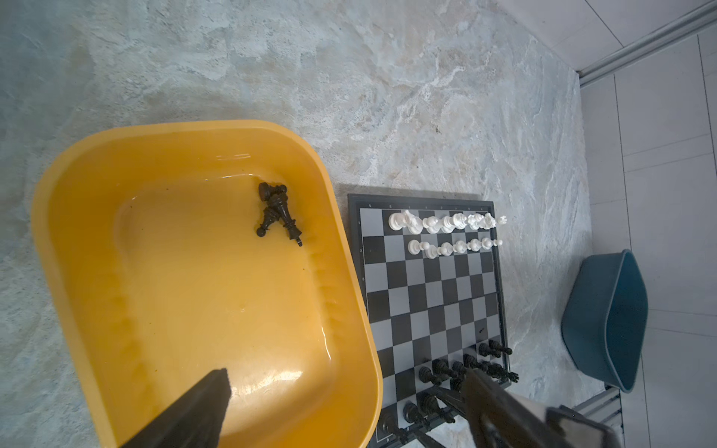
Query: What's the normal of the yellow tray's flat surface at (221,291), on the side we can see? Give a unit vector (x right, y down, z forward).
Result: (0.53, -0.14, -0.84)
